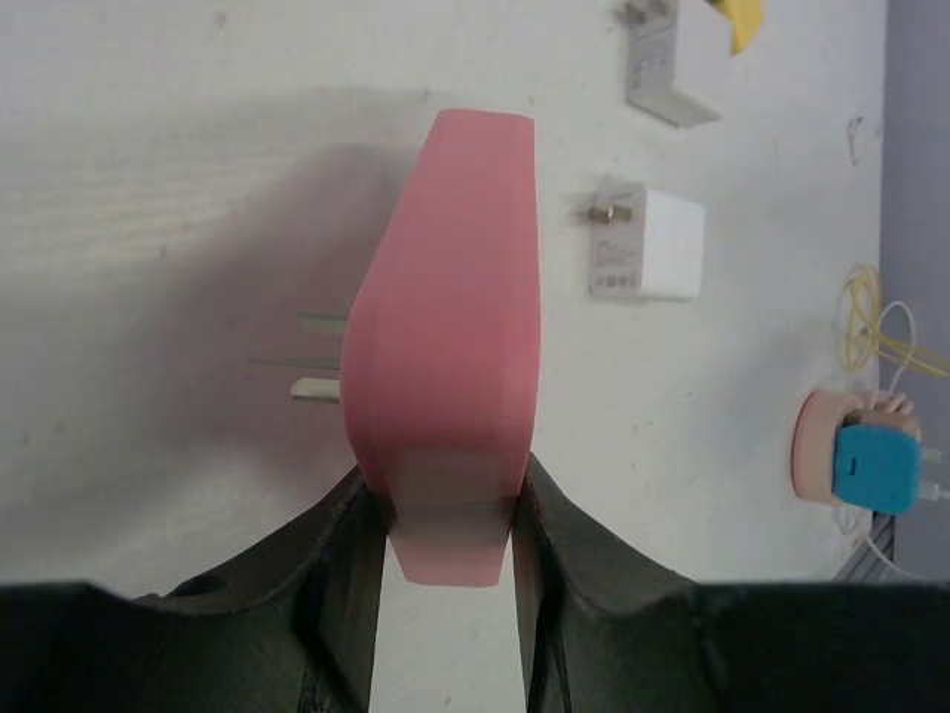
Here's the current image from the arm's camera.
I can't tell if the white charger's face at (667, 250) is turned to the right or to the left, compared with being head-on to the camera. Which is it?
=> Right
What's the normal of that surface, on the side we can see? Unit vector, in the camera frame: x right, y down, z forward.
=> x=0.64, y=0.08, z=-0.77
